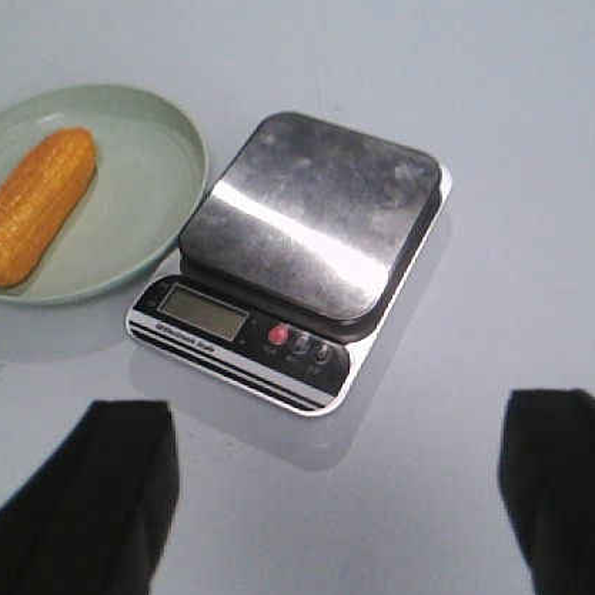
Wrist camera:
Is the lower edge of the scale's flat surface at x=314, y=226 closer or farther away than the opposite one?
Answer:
closer
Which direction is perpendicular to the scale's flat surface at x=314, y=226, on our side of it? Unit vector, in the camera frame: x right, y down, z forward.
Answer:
(-0.09, -0.54, -0.84)
